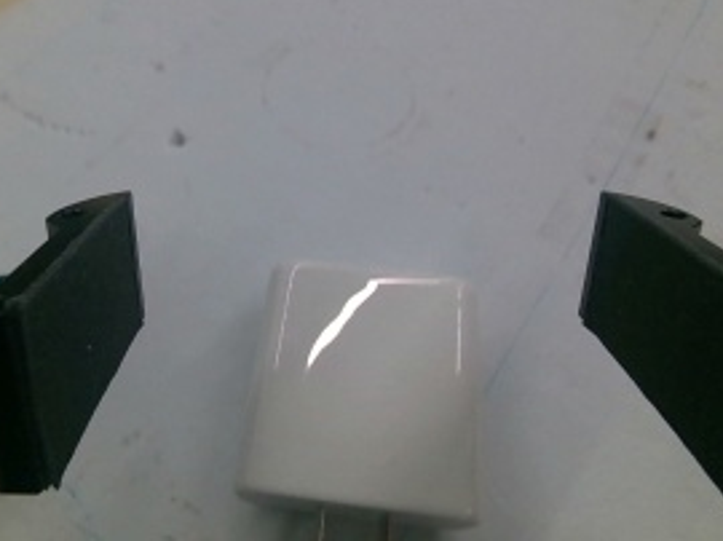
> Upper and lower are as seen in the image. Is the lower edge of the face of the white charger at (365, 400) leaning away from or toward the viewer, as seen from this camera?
toward
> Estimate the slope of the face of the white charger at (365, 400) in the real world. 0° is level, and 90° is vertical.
3°
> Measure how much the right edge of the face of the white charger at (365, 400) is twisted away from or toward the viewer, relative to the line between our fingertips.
away by 1°
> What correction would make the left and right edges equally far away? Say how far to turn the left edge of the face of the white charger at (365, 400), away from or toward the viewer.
turn it away from the viewer by 6°
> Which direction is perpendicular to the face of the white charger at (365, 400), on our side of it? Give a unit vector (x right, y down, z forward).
x=0.09, y=-0.40, z=-0.91
